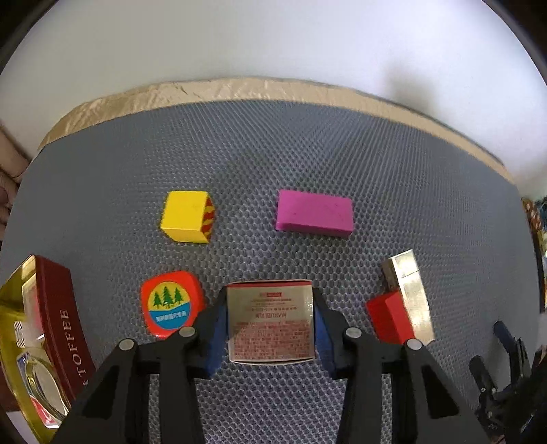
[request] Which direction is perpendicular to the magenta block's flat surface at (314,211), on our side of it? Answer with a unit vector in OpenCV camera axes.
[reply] (0.05, -0.43, -0.90)
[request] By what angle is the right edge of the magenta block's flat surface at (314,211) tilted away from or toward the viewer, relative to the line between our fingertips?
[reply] 1 degree away
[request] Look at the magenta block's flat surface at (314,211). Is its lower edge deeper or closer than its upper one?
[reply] closer
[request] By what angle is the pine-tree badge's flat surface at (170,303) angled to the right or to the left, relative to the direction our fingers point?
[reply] 0 degrees
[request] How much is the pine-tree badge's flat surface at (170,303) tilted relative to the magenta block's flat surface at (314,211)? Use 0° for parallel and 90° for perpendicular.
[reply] 3 degrees
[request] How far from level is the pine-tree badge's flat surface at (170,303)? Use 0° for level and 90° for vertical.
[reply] 5 degrees
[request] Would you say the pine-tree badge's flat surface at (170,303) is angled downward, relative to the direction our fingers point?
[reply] no
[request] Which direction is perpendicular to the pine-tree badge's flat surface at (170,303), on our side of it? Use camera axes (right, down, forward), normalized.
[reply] (0.02, -0.46, -0.89)
